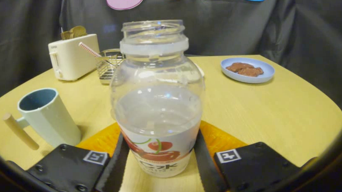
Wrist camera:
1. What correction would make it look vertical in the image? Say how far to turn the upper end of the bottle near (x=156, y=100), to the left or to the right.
turn it to the right by 6°
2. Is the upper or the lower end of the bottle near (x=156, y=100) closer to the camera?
the upper end
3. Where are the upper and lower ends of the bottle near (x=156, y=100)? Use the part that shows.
(x=150, y=20) and (x=166, y=177)
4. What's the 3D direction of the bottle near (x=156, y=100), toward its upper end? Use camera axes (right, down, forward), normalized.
[-0.06, -0.95, -0.32]
